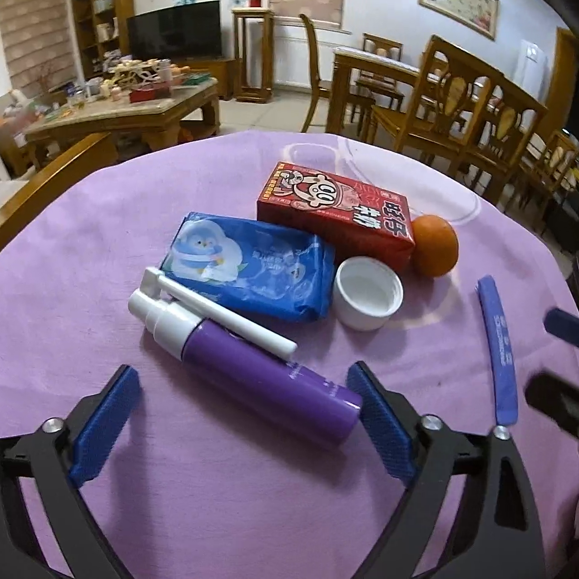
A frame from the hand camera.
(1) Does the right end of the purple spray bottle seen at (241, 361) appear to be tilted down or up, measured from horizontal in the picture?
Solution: down
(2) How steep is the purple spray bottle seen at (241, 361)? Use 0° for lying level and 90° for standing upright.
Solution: 2 deg
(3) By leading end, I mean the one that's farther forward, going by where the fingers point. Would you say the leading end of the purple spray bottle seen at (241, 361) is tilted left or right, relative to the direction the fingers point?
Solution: left
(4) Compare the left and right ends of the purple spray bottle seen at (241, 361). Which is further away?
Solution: left
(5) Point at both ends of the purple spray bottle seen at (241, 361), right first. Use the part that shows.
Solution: (351, 431) and (135, 283)
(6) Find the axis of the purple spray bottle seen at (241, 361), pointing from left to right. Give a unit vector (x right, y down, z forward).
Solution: [0.85, 0.48, -0.24]
